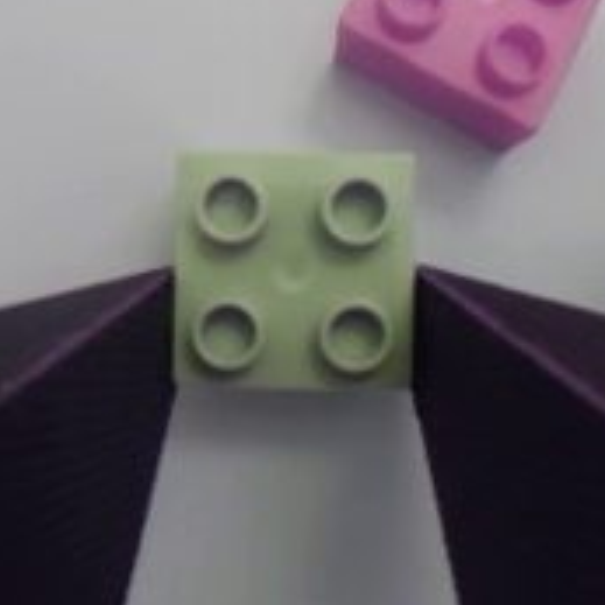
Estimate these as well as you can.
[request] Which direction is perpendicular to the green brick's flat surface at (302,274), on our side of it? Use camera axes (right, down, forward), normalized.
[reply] x=0.01, y=0.11, z=-0.99
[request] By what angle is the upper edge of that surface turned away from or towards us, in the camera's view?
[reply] towards us by 4 degrees
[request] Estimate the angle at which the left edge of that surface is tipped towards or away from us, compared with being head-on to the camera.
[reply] towards us by 1 degree
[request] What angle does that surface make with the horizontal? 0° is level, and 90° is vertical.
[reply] 4 degrees
